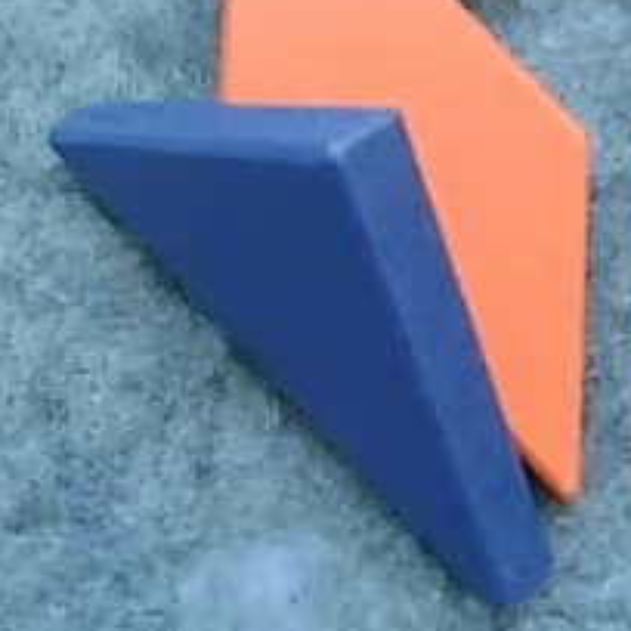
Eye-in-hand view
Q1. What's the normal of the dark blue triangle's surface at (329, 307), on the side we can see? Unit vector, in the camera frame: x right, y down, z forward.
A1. [-0.70, 0.54, -0.47]

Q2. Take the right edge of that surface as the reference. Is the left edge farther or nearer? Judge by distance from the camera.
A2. farther

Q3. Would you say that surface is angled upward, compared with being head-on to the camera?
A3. nope

